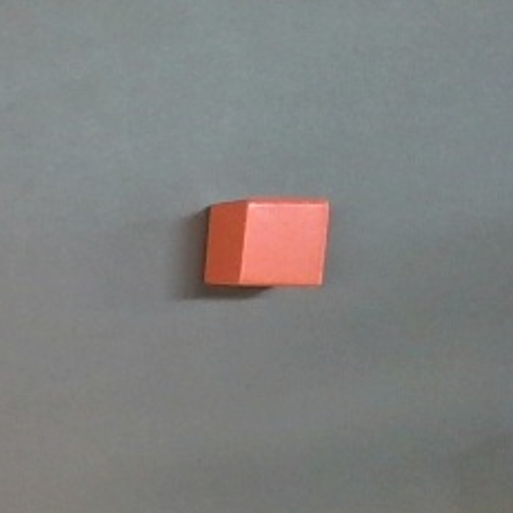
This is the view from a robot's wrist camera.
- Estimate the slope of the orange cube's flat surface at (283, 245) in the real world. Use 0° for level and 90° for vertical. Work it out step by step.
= Normal (right, down, forward): (0.43, -0.07, -0.90)
Up: (0.45, 0.01, -0.89)
Result: 4 degrees
